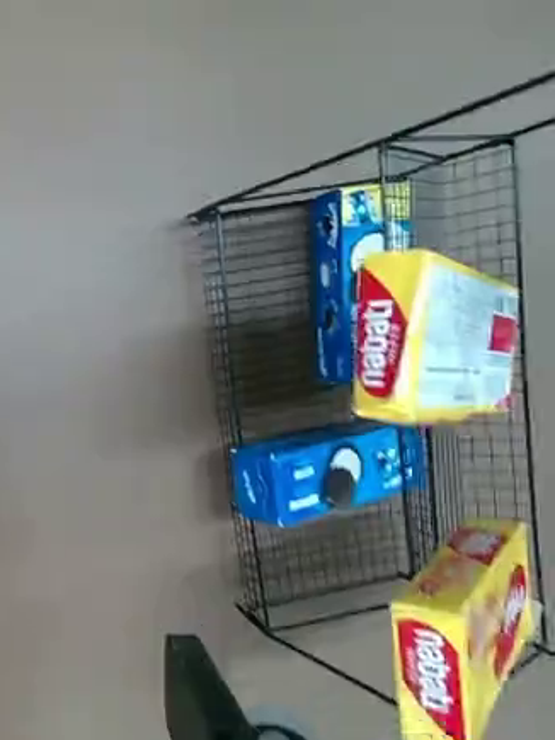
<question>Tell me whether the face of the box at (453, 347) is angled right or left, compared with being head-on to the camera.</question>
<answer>right</answer>
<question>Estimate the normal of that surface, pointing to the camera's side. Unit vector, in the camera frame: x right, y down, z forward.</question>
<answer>x=0.88, y=0.07, z=-0.47</answer>
